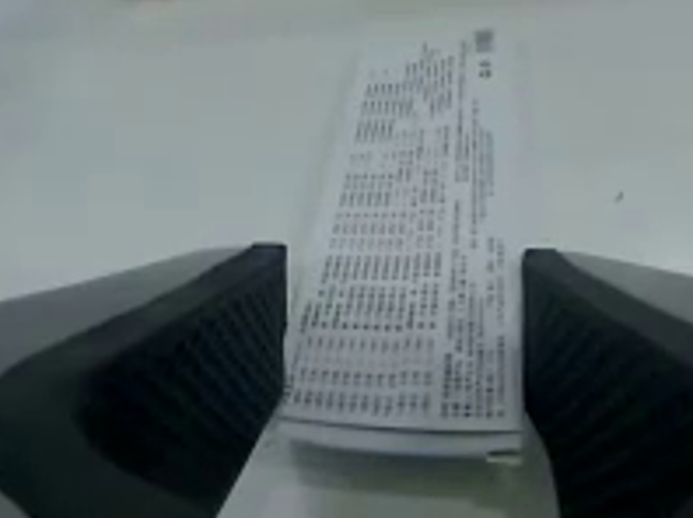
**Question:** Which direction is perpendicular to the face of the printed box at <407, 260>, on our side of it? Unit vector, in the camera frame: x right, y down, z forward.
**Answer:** (-0.29, -0.48, -0.83)

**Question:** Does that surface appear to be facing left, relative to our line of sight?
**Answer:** Yes.

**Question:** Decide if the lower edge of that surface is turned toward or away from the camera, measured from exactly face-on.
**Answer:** Toward.

